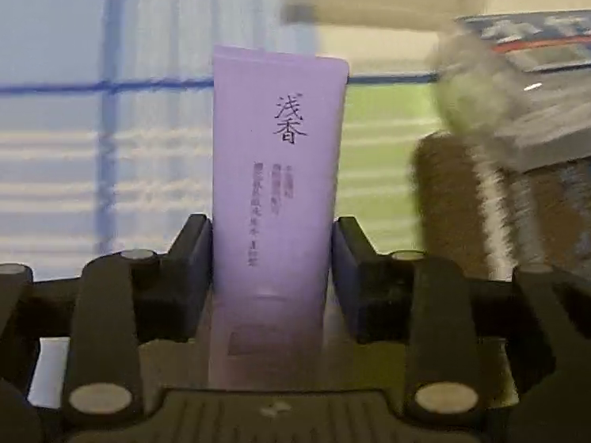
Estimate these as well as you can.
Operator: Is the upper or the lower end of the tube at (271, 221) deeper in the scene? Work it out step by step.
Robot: Ends: upper (281, 49); lower (261, 391)
Axis, lower to upper (right, down, forward): (0.06, -0.96, -0.27)
Result: The lower end.
